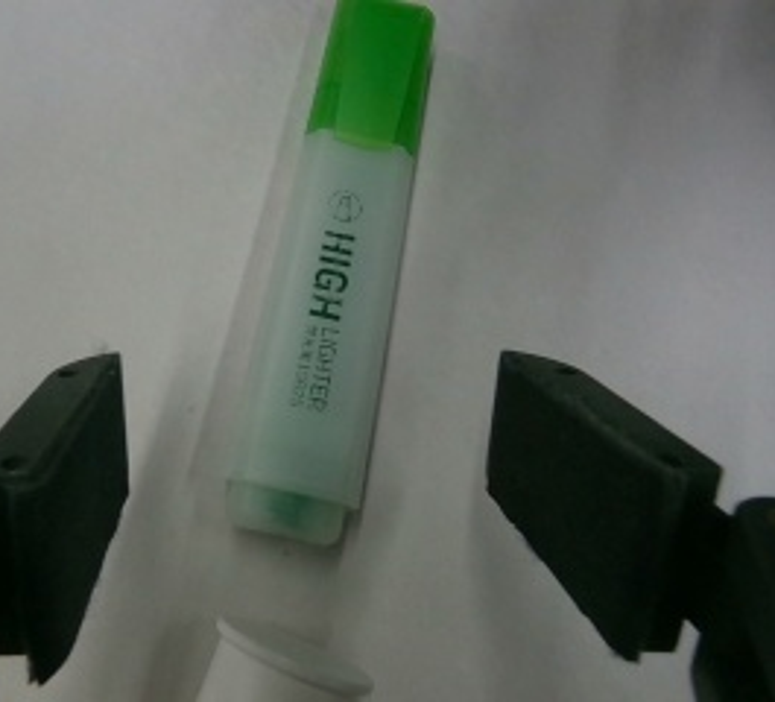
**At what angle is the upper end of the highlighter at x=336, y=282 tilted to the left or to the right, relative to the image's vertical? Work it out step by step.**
Ends: upper x=389, y=0; lower x=288, y=537
Result: 11° right.

